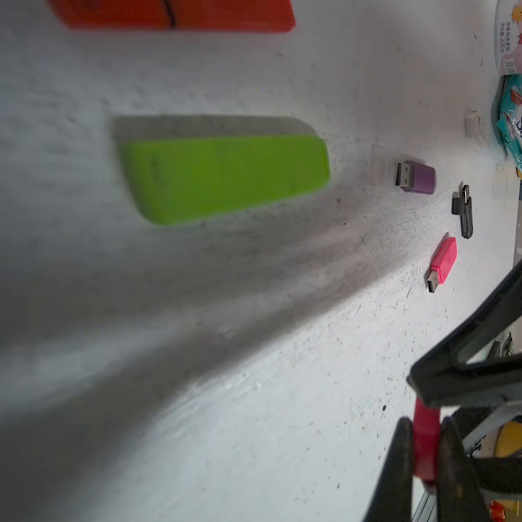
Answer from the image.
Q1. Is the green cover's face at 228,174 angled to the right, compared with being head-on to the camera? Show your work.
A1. Normal (right, down, forward): x=0.58, y=0.16, z=-0.80
Result: Yes.

